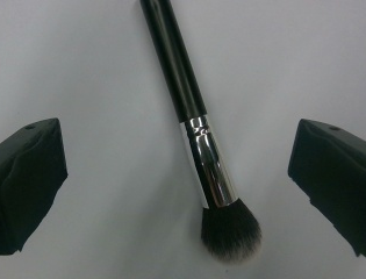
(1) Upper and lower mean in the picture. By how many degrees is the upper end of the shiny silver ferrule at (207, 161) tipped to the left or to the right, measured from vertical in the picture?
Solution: 18 deg to the left
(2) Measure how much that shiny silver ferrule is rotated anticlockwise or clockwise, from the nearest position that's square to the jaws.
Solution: 19 deg anticlockwise
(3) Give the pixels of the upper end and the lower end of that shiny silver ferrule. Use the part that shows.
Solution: (192, 118) and (222, 207)
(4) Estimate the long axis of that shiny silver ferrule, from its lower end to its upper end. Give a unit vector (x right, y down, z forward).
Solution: [-0.31, -0.95, -0.01]
